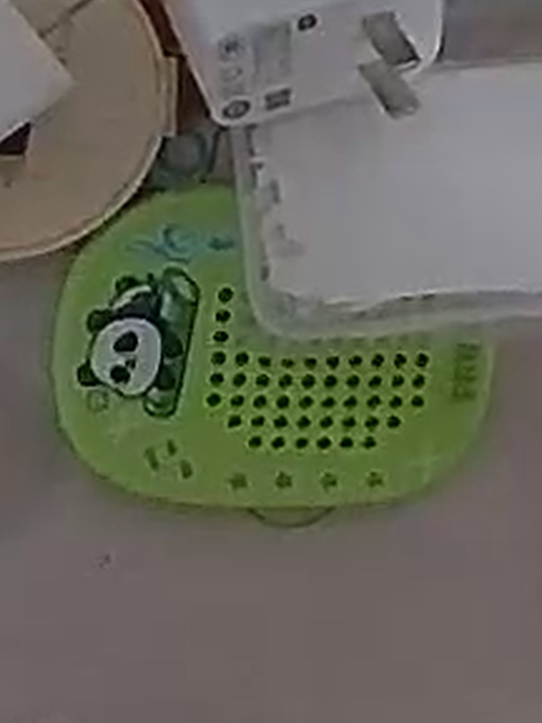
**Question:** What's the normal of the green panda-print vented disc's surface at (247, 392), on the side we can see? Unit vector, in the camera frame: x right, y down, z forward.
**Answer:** x=0.19, y=0.12, z=-0.97

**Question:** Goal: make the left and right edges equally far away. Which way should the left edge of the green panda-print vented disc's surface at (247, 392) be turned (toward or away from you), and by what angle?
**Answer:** turn it 10° away from me

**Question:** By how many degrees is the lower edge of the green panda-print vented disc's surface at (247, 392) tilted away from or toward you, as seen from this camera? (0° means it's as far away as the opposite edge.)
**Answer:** 8° away

